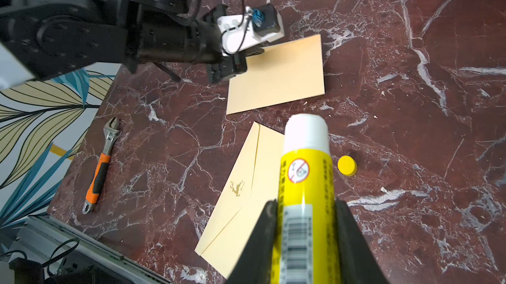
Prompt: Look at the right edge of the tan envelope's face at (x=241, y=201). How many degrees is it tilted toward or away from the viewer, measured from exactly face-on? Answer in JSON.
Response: {"direction": "toward", "degrees": 34}

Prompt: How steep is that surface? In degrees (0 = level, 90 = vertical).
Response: 0 degrees

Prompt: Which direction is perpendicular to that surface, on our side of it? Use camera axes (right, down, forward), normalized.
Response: (-0.52, -0.20, -0.83)

